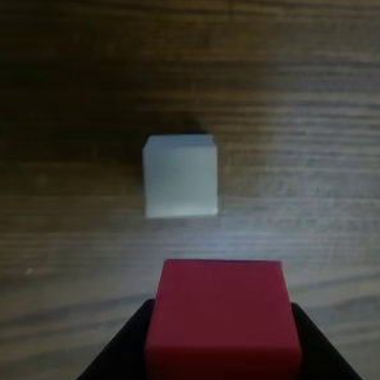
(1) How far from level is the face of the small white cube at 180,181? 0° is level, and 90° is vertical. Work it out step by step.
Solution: Normal (right, down, forward): [0.07, 0.28, -0.96]
Up: [0.02, 0.28, -0.96]
Result: 3°.
